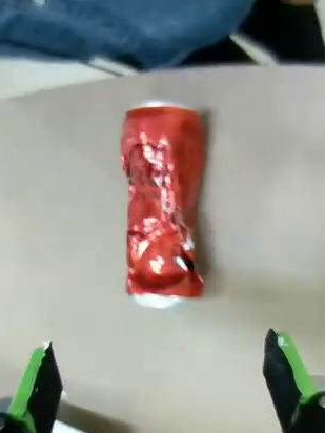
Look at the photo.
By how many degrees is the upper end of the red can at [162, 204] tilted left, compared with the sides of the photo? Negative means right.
1

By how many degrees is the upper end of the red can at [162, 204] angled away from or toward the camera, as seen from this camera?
toward the camera by 1°

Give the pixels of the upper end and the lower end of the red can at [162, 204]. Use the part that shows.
[160, 102] and [164, 307]

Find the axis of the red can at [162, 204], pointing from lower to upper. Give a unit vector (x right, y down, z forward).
(-0.02, -1.00, -0.05)

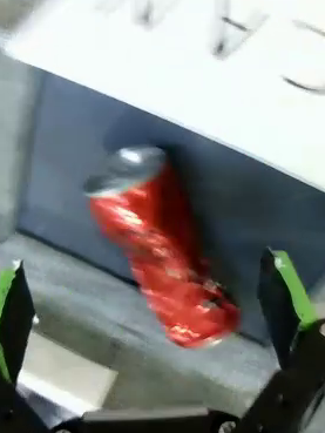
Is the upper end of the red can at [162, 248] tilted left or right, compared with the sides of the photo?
left

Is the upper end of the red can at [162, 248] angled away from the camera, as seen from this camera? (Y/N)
N

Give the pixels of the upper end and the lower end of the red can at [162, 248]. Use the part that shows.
[119, 150] and [206, 345]

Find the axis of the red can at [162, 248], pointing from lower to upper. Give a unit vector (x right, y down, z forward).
(-0.35, -0.80, -0.49)

